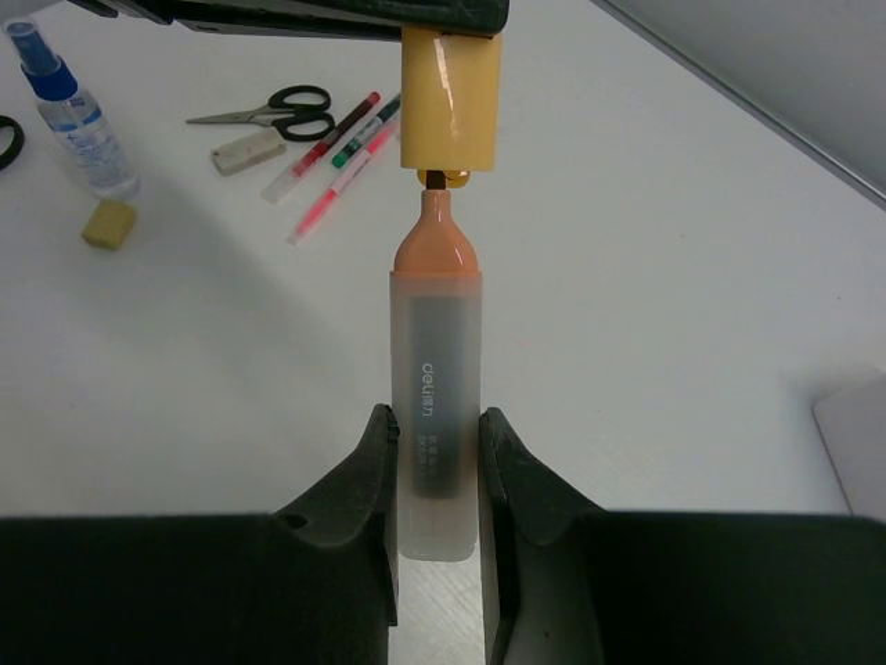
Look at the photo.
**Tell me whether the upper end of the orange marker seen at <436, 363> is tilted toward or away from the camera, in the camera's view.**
Toward.

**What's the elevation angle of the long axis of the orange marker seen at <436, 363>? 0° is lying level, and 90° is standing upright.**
35°.

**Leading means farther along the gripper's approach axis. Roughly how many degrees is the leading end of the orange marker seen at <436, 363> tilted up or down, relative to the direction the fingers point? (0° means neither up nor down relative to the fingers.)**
Up by 53°.

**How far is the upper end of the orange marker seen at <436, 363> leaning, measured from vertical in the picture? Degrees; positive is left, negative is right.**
0

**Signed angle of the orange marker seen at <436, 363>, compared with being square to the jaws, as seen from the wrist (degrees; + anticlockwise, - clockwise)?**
-1

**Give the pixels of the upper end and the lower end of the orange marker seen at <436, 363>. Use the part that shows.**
<438, 172> and <435, 560>

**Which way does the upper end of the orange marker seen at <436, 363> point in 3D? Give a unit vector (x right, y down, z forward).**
[0.01, -0.98, -0.19]

